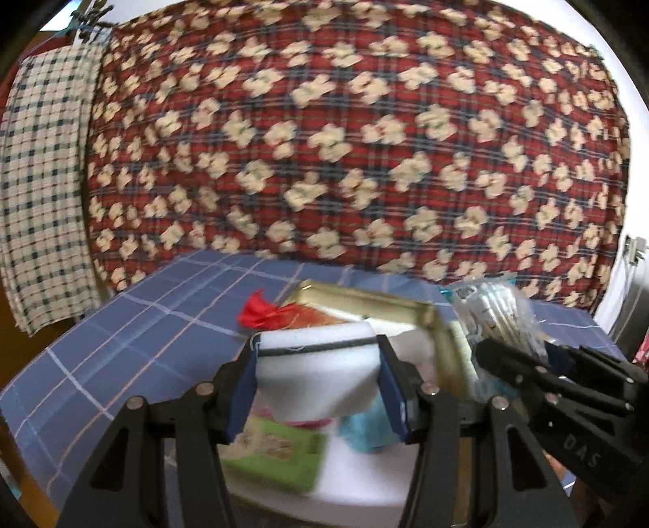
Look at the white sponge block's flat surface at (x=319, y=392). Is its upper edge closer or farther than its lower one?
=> closer
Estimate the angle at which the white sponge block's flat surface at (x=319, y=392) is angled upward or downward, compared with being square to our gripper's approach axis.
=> 14 degrees down
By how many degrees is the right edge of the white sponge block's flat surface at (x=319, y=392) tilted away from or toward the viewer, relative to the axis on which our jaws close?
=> 4 degrees away
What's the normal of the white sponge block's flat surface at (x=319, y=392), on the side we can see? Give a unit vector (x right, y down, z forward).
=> (0.11, 0.44, -0.89)
